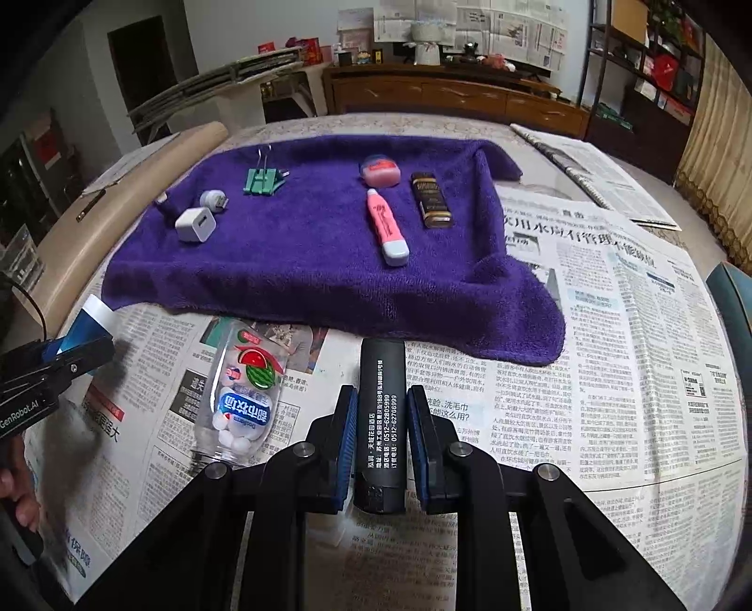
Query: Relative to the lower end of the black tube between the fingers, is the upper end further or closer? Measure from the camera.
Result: further
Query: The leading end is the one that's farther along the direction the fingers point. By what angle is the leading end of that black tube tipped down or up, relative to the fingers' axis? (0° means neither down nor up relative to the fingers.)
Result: 42° up
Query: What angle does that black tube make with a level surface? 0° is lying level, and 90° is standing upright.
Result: 1°
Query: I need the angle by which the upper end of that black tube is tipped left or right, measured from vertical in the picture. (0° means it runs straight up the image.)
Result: 3° right
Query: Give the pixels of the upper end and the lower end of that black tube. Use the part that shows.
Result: column 386, row 338 and column 378, row 513
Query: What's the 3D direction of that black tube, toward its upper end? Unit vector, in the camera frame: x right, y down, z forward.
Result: x=0.05, y=-0.80, z=0.60
